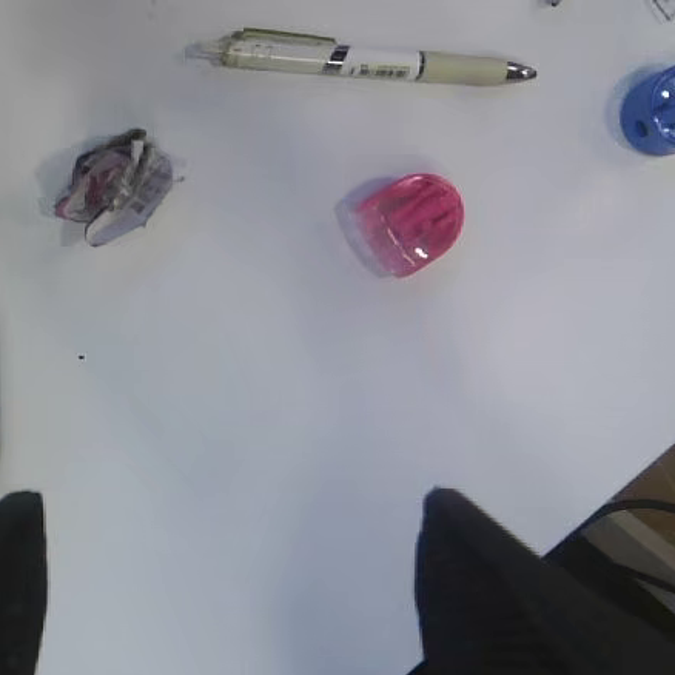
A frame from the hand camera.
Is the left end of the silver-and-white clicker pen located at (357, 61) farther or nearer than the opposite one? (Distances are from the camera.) Nearer
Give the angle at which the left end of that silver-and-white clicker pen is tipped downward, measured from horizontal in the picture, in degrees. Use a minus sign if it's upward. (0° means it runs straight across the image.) -6
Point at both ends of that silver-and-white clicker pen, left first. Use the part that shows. (190, 43) and (534, 79)
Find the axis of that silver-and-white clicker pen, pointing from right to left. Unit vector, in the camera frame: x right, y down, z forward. x=-0.95, y=-0.05, z=-0.30
